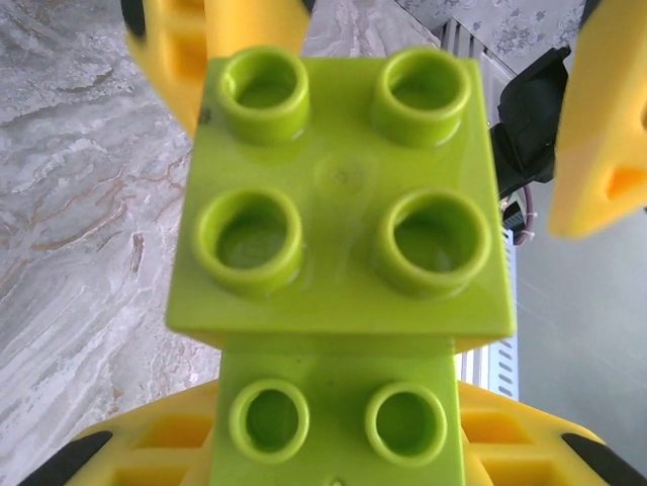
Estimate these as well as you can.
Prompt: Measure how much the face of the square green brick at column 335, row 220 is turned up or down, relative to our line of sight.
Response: 23 degrees up.

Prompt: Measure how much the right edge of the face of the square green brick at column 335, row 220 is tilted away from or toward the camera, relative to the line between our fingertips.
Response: 1 degree away.

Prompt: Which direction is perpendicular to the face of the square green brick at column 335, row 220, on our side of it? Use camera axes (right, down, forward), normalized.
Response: [-0.02, -0.35, -0.94]

